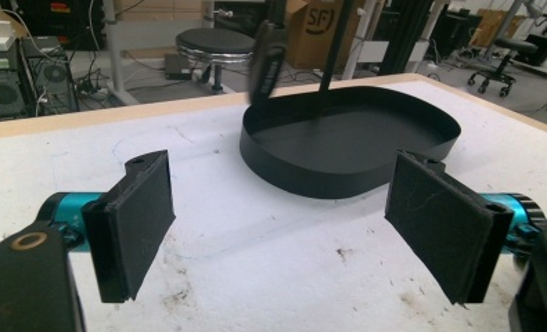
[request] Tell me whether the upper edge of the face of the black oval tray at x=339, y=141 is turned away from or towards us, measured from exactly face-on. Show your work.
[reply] Normal (right, down, forward): x=0.18, y=-0.80, z=-0.58
Result: away
